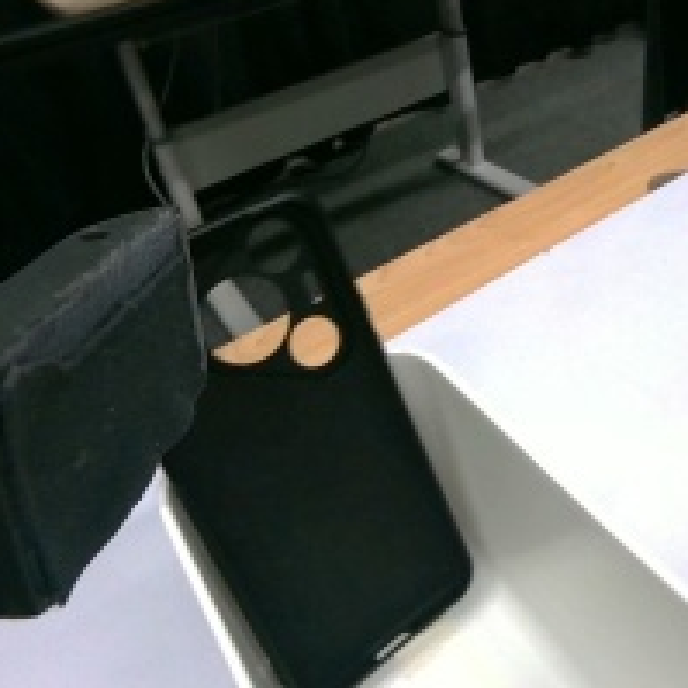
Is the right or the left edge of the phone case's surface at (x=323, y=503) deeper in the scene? right
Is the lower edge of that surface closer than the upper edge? no
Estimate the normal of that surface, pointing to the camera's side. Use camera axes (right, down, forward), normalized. x=0.33, y=0.16, z=-0.93
